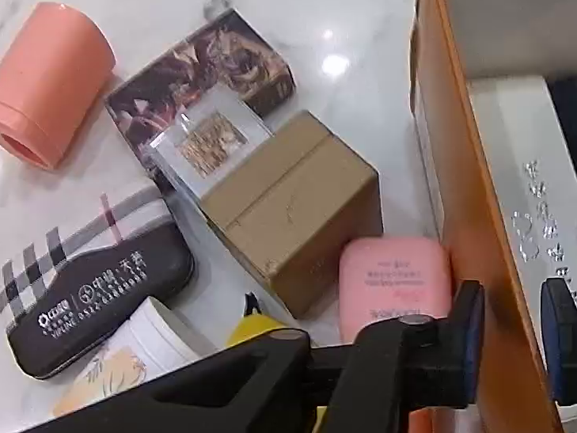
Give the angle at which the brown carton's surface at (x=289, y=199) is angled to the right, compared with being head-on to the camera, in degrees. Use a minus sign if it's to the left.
-10

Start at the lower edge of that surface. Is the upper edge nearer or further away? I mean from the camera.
further away

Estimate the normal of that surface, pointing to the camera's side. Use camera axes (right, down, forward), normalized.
(-0.17, -0.38, -0.91)

